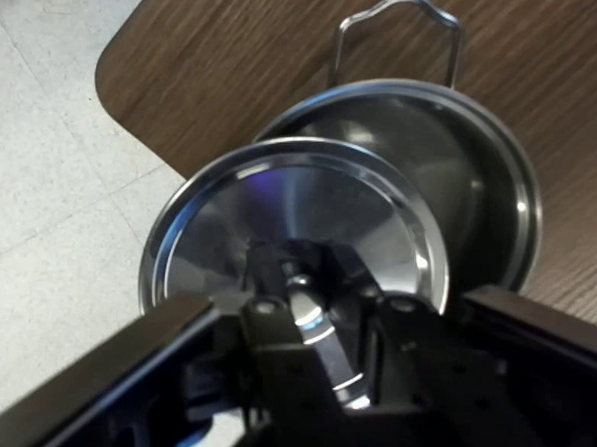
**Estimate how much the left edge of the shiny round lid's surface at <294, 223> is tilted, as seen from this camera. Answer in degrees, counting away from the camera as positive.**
-4

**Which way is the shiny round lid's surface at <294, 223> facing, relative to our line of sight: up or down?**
Down

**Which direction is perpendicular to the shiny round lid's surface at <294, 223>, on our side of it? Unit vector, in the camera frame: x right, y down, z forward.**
x=0.07, y=0.25, z=-0.97

